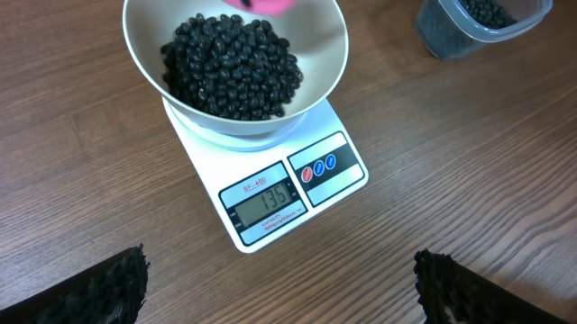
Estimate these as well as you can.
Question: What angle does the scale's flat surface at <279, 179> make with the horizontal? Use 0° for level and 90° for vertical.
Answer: 6°

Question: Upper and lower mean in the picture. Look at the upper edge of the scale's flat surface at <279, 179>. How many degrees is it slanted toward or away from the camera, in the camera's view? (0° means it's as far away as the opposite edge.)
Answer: away by 8°

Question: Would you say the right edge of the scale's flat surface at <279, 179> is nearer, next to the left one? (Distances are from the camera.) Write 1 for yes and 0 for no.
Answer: 0

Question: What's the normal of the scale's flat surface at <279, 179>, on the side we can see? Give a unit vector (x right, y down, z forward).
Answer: [0.26, -0.20, -0.95]

